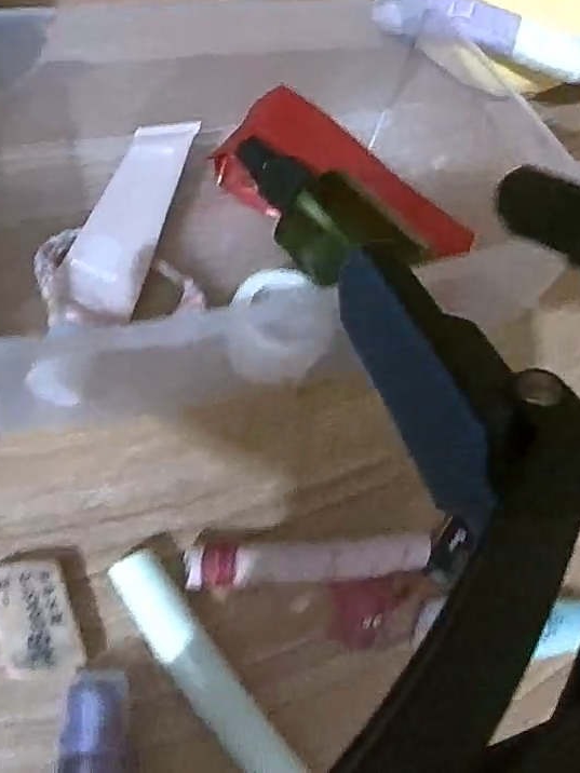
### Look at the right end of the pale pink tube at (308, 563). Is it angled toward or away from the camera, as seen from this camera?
Away.

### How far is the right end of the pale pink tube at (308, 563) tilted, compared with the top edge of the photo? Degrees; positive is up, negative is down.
4

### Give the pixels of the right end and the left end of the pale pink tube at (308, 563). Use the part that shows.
(431, 549) and (184, 566)

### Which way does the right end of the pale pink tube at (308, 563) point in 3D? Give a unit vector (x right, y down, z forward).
x=0.94, y=0.05, z=0.34

